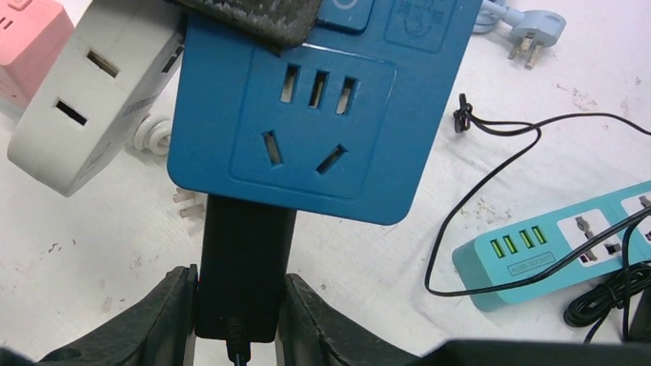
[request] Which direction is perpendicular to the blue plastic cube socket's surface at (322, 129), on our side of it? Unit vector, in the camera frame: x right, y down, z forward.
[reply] x=0.18, y=0.26, z=-0.95
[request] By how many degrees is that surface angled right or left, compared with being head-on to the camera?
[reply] Right by 10 degrees.
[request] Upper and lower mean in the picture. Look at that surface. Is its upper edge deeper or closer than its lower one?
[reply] Closer.
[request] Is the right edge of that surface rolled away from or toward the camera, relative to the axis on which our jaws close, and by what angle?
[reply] 0 degrees.
